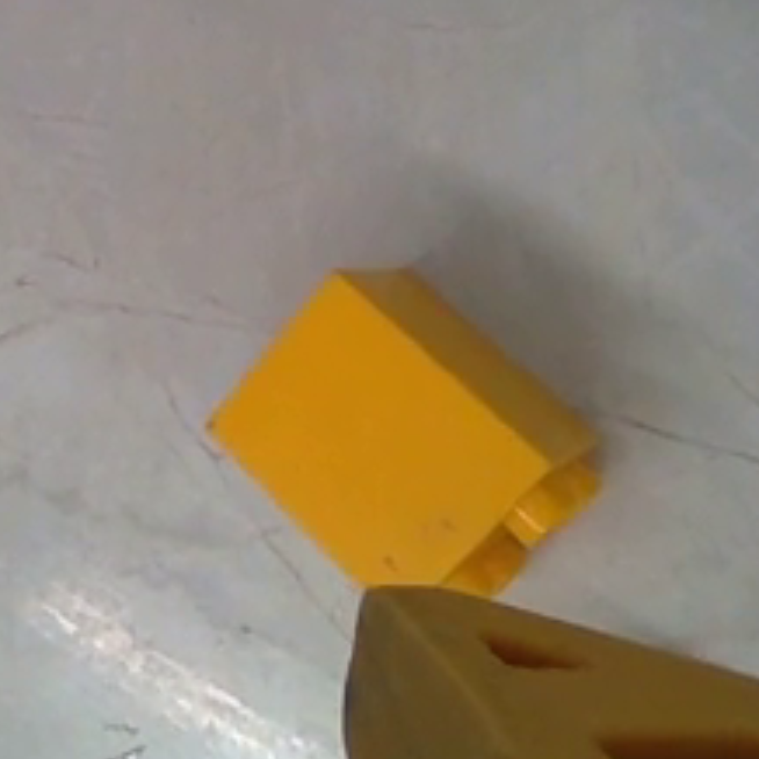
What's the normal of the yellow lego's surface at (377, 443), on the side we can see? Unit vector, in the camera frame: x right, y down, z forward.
(-0.32, 0.06, -0.95)
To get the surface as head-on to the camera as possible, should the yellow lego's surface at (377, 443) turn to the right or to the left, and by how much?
Turn it right by 19°.
